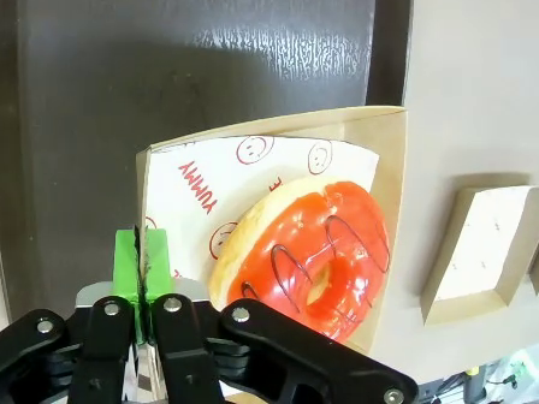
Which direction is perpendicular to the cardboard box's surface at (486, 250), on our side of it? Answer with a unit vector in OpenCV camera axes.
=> (0.23, 0.43, -0.87)
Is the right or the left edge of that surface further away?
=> right
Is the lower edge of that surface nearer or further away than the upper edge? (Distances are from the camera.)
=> further away
